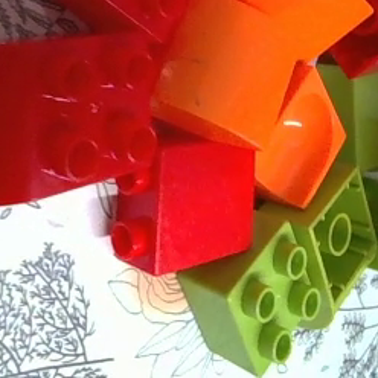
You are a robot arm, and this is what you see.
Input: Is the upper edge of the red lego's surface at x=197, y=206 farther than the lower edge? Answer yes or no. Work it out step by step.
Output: Normal (right, down, forward): x=0.72, y=0.20, z=-0.67
Result: No
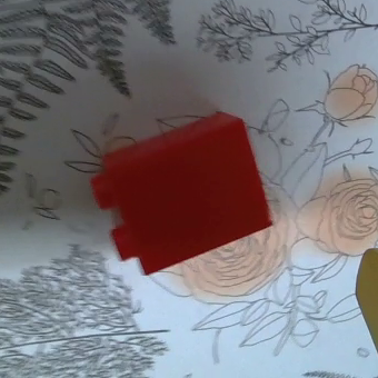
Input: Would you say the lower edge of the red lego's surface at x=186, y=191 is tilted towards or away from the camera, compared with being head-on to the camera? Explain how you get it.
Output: Normal (right, down, forward): x=0.23, y=0.30, z=-0.92
Result: Away
